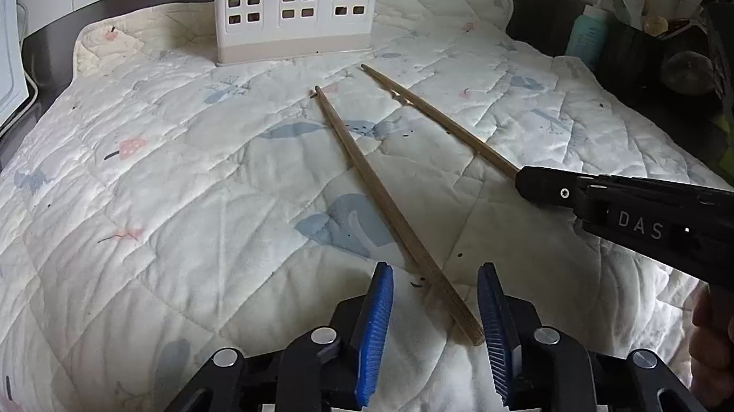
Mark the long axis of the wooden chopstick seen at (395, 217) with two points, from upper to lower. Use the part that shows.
(315, 87) and (482, 343)
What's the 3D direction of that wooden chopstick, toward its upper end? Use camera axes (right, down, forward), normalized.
x=-0.36, y=-0.63, z=0.69
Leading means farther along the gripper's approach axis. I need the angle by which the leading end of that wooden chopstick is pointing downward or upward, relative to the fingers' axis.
Upward by 27 degrees
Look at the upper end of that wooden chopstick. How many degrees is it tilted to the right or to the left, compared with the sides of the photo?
To the left by 33 degrees
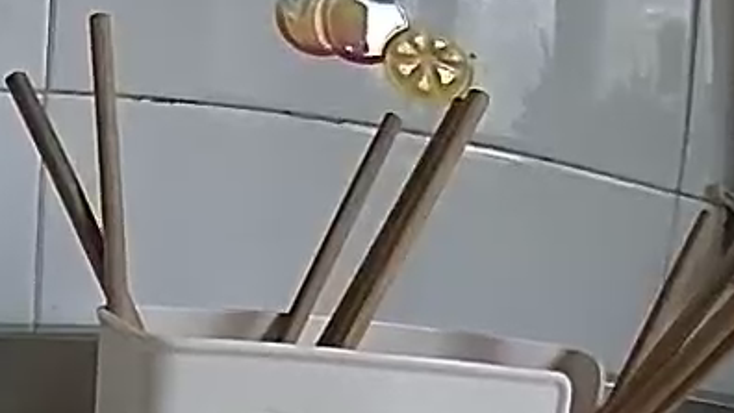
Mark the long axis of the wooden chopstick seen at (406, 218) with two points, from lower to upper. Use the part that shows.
(332, 350) and (478, 88)
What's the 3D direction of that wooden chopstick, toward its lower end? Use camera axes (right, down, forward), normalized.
x=-0.47, y=0.86, z=-0.19
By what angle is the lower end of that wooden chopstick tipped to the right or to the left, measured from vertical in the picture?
To the left by 29 degrees
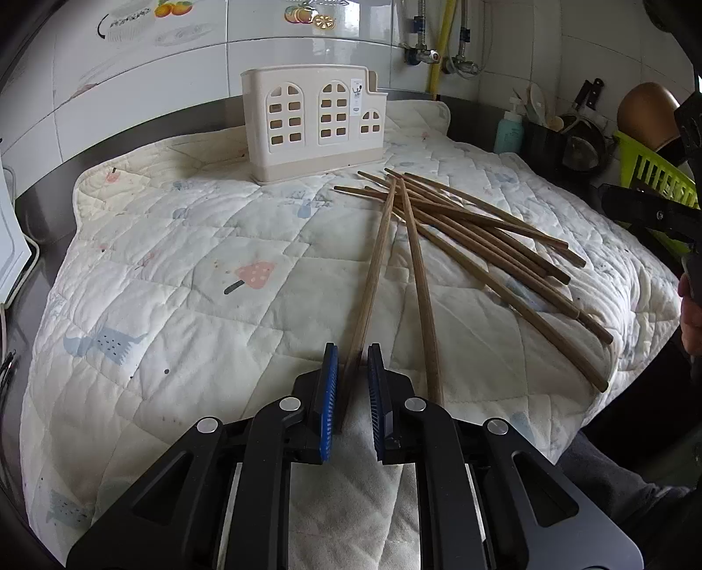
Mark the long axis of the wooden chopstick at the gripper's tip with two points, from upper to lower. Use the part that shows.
(394, 180) and (335, 431)
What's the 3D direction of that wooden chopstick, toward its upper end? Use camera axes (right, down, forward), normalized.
x=0.21, y=-0.68, z=0.70
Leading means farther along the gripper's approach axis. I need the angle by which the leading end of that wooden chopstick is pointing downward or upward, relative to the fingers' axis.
Upward by 28 degrees
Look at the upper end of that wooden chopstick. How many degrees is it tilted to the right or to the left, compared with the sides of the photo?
To the right by 13 degrees
